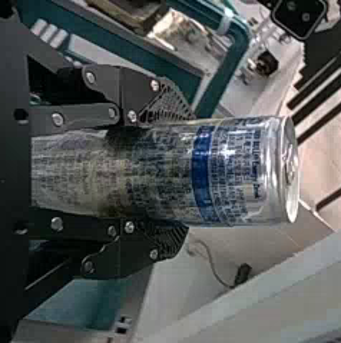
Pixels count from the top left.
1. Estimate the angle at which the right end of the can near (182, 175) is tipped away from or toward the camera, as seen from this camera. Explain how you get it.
Ends: right (299, 173); left (31, 176)
Axis, left to right (right, down, forward): x=0.88, y=-0.01, z=-0.48
Result: Toward the camera by 31°
